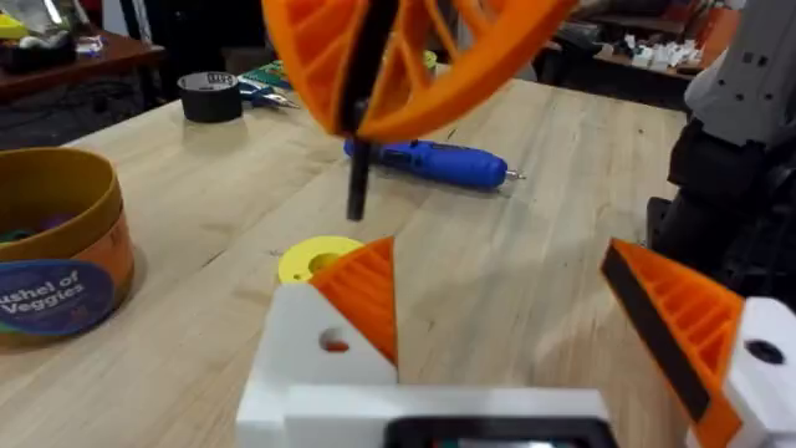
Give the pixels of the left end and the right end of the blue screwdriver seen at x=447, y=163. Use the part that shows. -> x=371, y=150 and x=524, y=177
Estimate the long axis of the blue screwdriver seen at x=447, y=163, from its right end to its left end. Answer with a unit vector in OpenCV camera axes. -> x=-0.96, y=-0.20, z=0.21
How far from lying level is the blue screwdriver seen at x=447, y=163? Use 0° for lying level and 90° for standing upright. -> 1 degree
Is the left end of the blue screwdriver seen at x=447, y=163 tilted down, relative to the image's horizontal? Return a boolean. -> false
